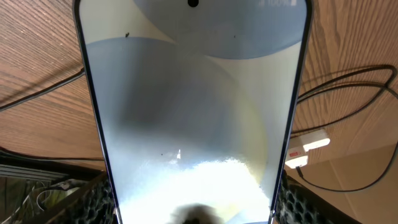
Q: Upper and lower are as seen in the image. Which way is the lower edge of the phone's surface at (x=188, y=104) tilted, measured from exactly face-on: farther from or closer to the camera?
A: farther
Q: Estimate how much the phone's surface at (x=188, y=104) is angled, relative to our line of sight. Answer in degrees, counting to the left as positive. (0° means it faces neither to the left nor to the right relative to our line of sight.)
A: 3
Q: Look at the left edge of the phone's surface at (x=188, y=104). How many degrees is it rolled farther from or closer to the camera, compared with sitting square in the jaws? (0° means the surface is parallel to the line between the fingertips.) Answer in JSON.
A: {"direction": "none", "degrees": 0}
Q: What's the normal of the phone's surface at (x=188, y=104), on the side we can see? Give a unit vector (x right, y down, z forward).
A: (-0.01, 0.38, -0.93)
